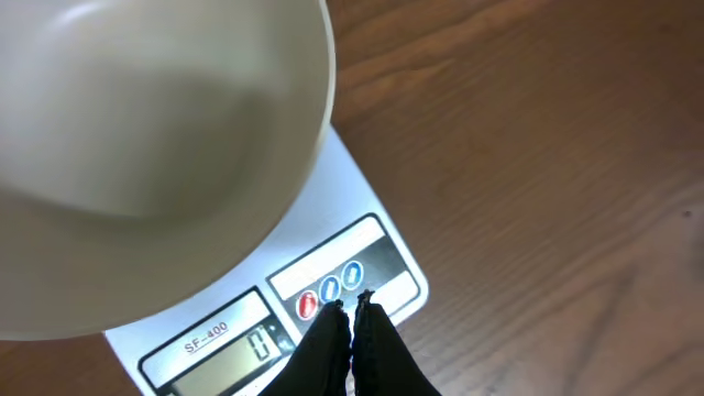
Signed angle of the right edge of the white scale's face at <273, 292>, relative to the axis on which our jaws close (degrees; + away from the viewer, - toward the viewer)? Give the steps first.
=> Normal (right, down, forward): (0.17, -0.03, -0.99)
Line between the fingertips: (1.00, 0.01, -0.01)
Result: 10
